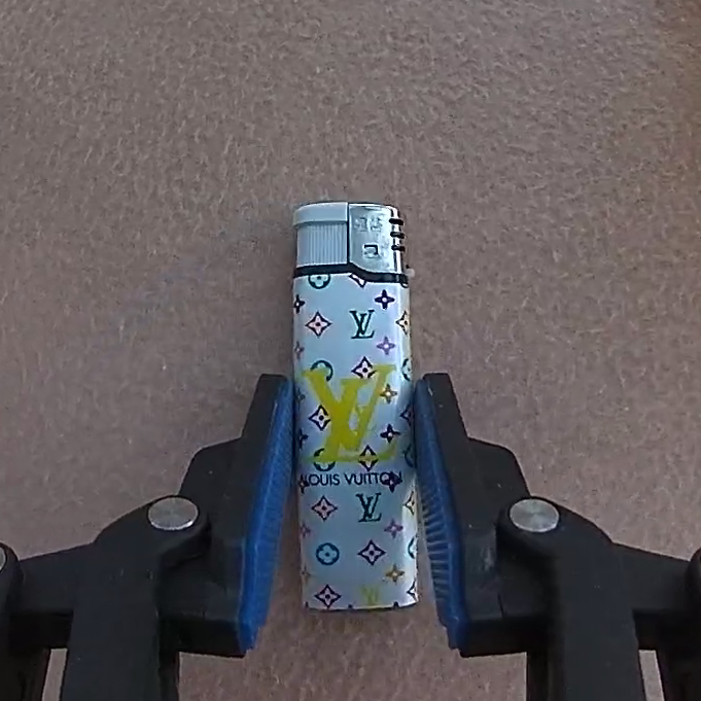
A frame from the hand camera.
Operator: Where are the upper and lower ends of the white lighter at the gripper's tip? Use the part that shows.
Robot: 350,201 and 366,611
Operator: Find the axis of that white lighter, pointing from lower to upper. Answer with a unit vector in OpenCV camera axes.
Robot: [-0.04, -1.00, 0.09]
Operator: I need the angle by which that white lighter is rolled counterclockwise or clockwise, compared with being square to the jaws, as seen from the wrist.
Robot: 3° counterclockwise
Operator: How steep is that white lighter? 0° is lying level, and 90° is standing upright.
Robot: 2°
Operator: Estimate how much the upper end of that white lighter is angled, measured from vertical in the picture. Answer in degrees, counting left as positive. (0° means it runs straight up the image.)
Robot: 2
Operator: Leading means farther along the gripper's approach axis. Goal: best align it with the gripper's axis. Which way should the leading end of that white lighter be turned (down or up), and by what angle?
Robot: Turn it 60° down
